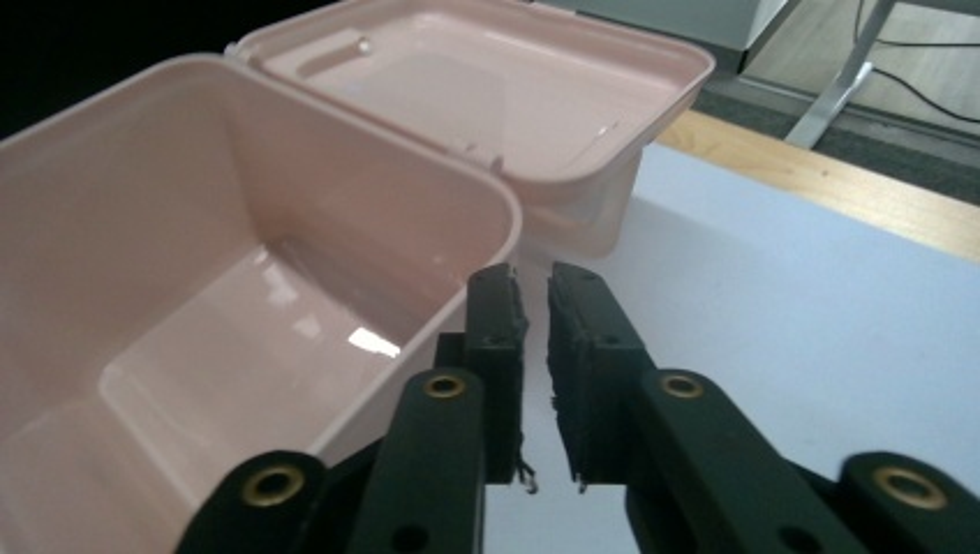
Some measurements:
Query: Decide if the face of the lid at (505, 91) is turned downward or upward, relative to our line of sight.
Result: up
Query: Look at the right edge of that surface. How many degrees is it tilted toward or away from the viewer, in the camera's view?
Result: toward by 4 degrees
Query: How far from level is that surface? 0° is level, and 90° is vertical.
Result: 3 degrees
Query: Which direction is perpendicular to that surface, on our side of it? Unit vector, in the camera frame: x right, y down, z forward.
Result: [-0.06, -0.66, -0.75]
